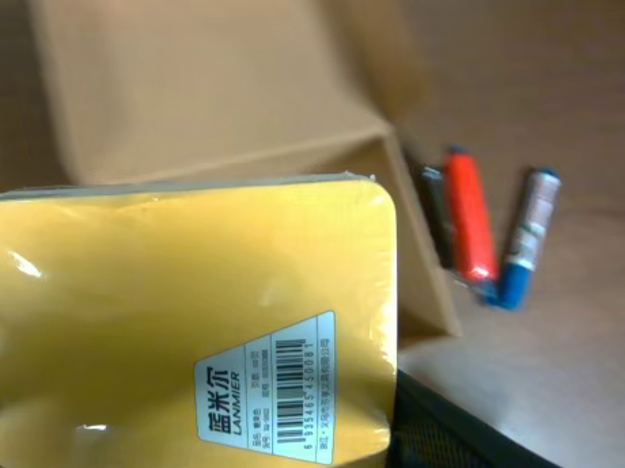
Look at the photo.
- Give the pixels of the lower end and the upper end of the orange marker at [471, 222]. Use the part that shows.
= [483, 301] and [458, 145]
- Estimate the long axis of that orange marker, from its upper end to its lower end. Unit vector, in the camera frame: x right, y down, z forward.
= (0.16, 0.99, 0.05)
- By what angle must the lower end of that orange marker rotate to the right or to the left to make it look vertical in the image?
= turn it 9 degrees left
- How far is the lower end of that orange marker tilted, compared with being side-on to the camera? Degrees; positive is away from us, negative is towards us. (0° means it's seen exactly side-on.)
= 4
